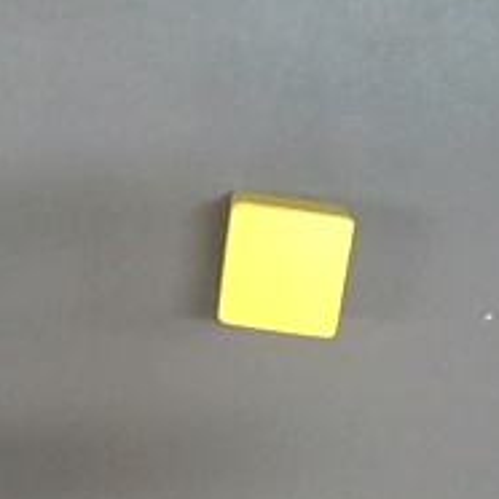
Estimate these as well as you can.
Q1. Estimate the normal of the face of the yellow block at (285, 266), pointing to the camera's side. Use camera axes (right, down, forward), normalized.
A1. [-0.05, 0.08, -1.00]

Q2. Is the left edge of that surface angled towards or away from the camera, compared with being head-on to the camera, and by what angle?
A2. 1 degree away from the camera

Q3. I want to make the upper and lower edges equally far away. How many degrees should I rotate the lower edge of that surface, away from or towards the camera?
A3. turn it 6 degrees towards the camera

